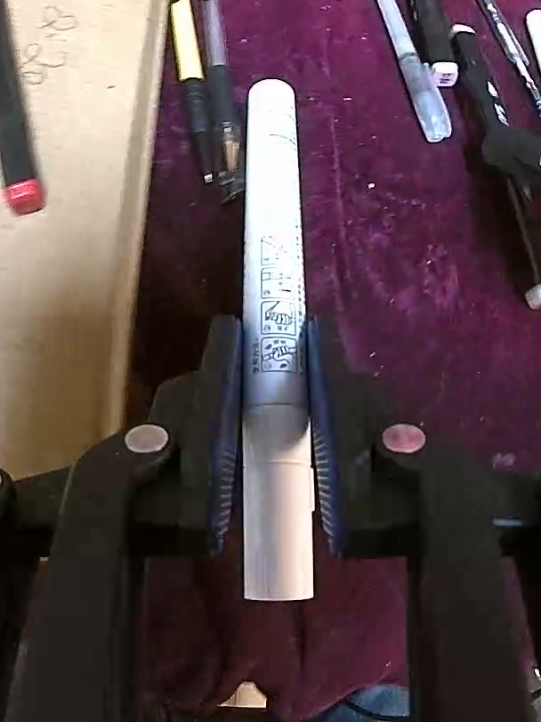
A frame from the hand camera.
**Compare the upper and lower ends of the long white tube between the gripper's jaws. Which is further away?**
upper

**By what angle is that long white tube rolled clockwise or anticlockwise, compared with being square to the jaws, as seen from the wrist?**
1 degree anticlockwise

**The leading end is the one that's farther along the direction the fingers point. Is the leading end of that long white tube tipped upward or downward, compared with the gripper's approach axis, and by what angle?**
46 degrees up

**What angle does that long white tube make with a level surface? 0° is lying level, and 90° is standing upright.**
2 degrees

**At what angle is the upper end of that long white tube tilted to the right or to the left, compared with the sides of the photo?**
1 degree left

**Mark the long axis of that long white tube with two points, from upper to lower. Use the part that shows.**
(x=274, y=80) and (x=281, y=600)

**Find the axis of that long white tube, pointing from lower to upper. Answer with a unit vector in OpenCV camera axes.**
(-0.01, -0.98, 0.19)

